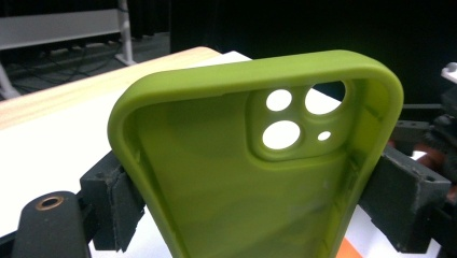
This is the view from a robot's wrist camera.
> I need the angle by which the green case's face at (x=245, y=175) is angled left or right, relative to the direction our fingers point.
Right by 7 degrees.
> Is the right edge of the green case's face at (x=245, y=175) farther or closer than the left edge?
Farther.
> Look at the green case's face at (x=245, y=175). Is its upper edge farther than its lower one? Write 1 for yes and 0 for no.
0
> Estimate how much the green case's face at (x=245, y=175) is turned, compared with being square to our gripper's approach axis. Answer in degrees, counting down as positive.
15
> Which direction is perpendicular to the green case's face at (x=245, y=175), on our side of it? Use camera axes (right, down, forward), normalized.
(0.11, 0.53, -0.84)
